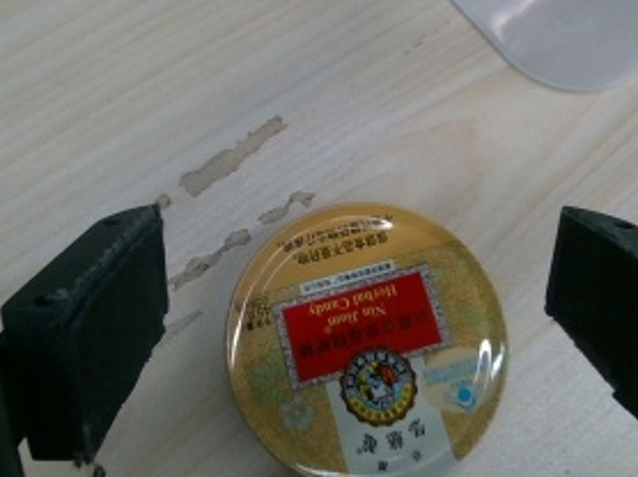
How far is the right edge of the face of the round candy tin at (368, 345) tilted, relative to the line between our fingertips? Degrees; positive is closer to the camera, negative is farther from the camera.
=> 1
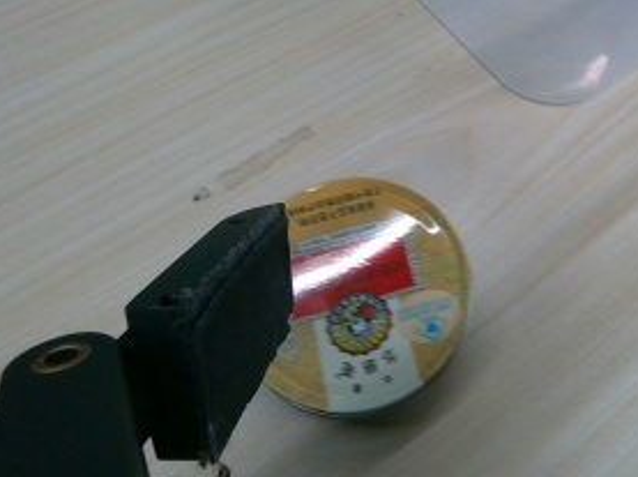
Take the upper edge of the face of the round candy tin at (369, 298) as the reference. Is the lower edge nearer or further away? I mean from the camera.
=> nearer
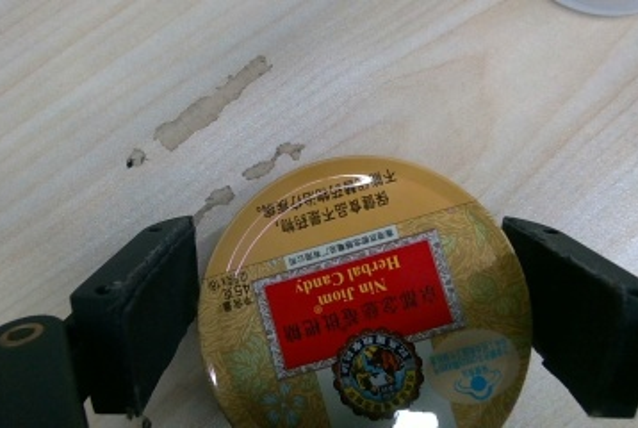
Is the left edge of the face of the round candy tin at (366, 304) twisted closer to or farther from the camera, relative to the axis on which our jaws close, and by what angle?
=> 2 degrees farther
